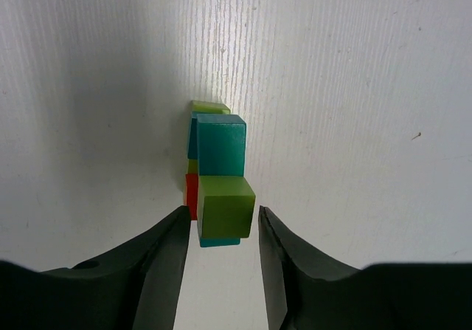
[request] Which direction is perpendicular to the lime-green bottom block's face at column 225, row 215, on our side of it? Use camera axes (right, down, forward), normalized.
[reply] [0.18, 0.33, -0.93]
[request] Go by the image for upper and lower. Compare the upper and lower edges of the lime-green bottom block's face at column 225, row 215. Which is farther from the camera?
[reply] Lower
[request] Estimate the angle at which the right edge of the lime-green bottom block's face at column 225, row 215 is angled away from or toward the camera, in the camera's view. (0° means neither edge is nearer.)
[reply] Away by 10 degrees
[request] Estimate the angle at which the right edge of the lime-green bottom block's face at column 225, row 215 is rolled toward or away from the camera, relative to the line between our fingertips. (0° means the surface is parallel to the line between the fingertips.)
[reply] Away by 11 degrees
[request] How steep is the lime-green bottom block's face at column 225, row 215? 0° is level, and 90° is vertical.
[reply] 2 degrees
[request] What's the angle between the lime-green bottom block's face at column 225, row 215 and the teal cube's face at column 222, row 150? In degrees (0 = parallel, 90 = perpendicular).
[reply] 3 degrees
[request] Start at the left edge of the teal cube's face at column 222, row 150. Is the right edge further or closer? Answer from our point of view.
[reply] Further
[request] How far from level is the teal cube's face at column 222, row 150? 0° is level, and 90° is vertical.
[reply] 4 degrees
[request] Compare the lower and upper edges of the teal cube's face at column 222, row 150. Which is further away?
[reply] Lower
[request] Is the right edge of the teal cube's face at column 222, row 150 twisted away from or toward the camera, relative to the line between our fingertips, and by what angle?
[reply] Away by 12 degrees
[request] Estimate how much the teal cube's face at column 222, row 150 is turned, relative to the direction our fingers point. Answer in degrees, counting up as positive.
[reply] 31
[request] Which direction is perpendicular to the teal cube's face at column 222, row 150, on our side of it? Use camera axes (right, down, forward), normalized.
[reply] [0.20, 0.28, -0.94]
